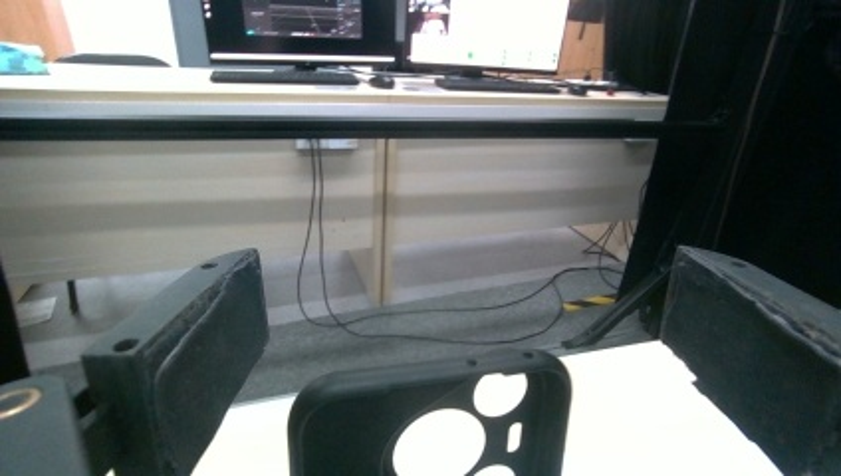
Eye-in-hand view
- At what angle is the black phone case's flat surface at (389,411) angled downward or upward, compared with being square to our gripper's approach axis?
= Upward by 1 degree.
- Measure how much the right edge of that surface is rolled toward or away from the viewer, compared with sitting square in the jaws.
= Away from the viewer by 19 degrees.
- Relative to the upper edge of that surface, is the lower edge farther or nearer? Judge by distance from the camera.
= Farther.
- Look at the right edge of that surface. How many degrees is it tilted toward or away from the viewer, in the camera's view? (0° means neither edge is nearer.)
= Away from the viewer by 19 degrees.
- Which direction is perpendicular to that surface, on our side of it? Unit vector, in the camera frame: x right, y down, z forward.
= [0.32, 0.28, -0.91]
